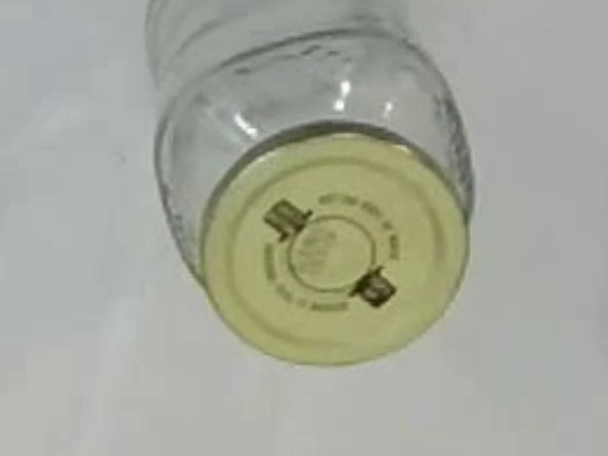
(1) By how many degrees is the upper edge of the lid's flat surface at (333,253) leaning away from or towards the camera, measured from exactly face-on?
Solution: 31° towards the camera.
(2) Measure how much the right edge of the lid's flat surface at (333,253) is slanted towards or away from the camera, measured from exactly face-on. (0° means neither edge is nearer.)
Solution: 4° towards the camera.
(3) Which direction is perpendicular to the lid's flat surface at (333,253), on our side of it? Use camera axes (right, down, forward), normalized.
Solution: (-0.08, 0.49, -0.87)
